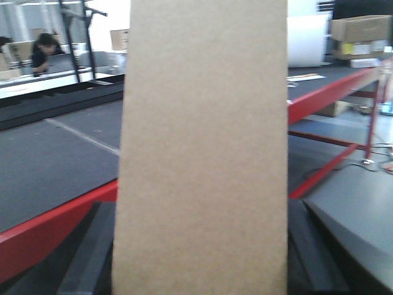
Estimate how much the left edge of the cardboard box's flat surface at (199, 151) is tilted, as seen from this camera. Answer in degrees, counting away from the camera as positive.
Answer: -1
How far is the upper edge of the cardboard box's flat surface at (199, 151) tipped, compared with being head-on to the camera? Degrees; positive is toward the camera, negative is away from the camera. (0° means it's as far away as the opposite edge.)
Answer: -3
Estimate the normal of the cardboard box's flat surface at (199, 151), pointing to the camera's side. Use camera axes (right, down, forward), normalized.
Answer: x=0.01, y=-0.07, z=-1.00
